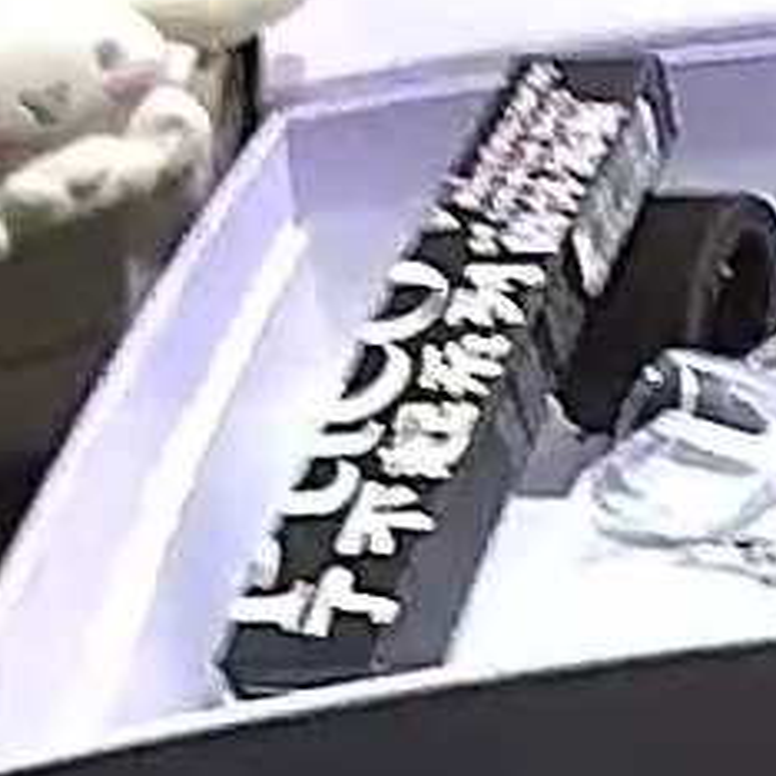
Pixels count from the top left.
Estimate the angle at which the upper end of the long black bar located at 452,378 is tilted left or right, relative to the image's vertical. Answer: 24 deg right
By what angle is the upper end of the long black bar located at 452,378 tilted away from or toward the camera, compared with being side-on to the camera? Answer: 38 deg away
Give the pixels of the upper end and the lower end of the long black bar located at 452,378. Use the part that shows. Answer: 619,42 and 311,727
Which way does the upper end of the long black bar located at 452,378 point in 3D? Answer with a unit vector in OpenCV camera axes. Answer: [0.31, -0.74, 0.59]
